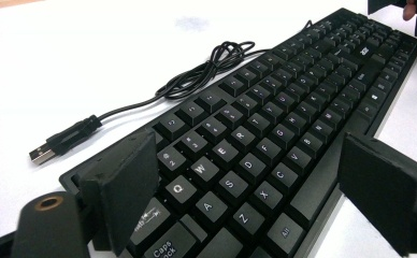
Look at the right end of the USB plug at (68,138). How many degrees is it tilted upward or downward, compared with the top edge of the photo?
32° up
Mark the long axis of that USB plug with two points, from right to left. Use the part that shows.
(99,119) and (32,160)
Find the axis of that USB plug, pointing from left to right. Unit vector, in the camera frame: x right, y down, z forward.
x=0.69, y=-0.59, z=0.42
